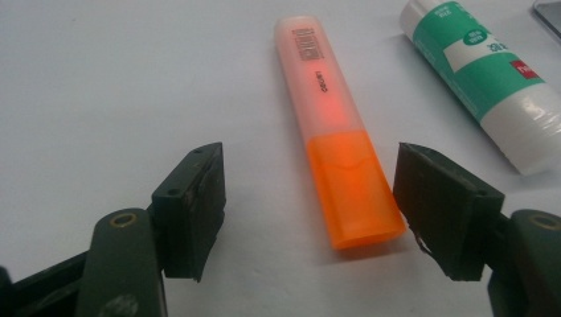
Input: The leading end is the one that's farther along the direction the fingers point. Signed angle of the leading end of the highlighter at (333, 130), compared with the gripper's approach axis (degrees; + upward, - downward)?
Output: 41
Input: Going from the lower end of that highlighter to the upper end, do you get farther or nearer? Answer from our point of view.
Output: farther
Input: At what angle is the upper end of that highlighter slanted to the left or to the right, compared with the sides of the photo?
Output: to the left by 18°
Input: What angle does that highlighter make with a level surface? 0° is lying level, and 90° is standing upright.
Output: 0°
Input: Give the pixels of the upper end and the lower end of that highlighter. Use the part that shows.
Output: (295, 13) and (368, 244)
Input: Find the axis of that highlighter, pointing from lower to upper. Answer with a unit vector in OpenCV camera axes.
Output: x=-0.16, y=-0.85, z=0.51
